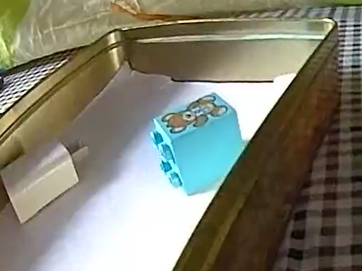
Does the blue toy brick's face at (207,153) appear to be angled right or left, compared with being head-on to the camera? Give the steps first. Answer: Normal (right, down, forward): (0.30, 0.29, -0.91)
Result: Right.
